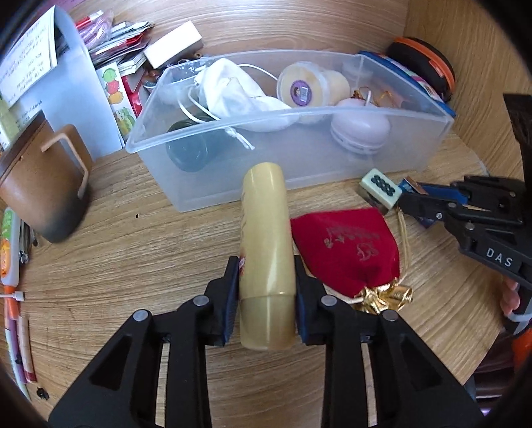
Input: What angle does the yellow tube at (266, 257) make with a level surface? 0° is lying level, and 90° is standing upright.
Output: 5 degrees
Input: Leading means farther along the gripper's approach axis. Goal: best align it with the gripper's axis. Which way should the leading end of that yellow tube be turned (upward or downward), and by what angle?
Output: turn it down by 46 degrees
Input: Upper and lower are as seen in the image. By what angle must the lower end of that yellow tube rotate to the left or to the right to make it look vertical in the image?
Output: turn it left by 3 degrees
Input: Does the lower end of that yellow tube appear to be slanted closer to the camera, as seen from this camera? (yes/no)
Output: yes
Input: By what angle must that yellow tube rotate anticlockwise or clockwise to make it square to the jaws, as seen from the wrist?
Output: turn it clockwise by 4 degrees
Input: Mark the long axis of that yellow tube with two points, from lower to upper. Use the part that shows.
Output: (271, 350) and (261, 162)
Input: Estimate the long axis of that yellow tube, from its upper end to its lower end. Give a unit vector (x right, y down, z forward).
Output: x=0.05, y=0.88, z=-0.46
